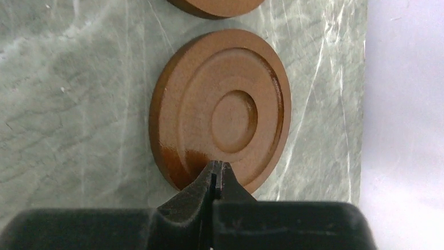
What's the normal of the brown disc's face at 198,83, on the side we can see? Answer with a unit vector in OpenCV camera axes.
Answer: (0.63, 0.17, -0.76)
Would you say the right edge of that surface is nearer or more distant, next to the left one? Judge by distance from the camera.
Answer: More distant.
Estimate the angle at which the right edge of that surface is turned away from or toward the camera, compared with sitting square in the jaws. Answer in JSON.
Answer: {"direction": "away", "degrees": 41}
